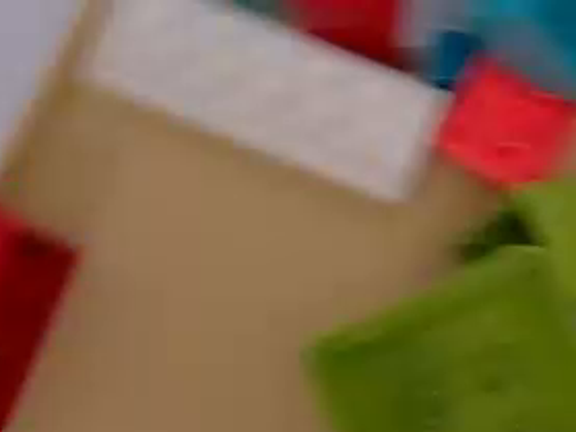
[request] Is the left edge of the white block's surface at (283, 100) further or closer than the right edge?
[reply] further
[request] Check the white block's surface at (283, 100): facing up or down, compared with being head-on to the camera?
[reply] up
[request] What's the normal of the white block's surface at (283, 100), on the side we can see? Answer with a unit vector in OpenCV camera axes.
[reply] (-0.33, -0.12, -0.94)
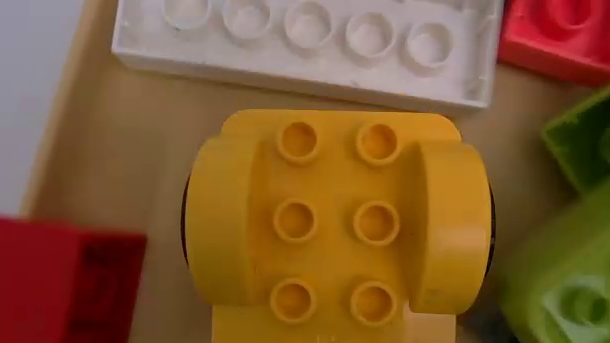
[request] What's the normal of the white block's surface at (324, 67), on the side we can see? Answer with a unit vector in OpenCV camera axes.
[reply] (-0.05, -0.04, -1.00)
